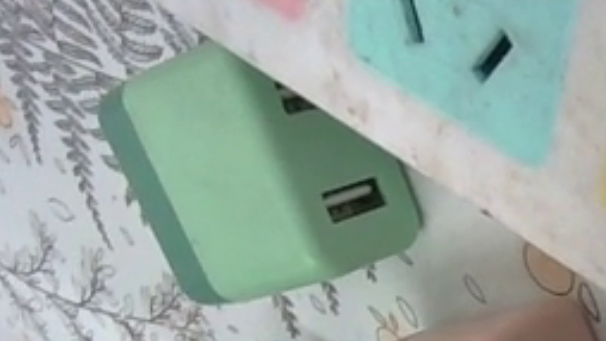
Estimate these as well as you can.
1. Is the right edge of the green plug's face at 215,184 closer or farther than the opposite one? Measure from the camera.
Closer.
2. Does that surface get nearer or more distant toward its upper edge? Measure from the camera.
Nearer.
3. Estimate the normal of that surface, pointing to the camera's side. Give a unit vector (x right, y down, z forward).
x=-0.75, y=0.27, z=-0.61
